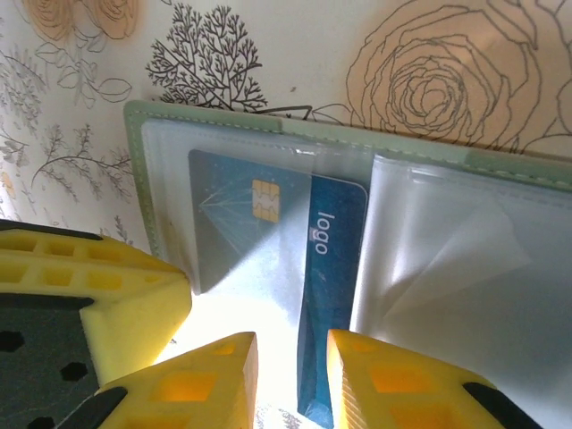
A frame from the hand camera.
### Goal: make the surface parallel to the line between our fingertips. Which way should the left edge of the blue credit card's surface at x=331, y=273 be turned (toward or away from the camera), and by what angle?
Turn it 33° toward the camera.

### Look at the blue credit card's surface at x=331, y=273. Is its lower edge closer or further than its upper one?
Further.

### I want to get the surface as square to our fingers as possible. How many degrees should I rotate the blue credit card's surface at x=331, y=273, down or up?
Turn it 2° down.

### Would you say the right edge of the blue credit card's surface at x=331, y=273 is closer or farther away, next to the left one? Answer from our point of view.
Closer.

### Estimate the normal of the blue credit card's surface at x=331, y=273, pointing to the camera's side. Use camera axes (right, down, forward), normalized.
(-0.54, 0.34, -0.77)

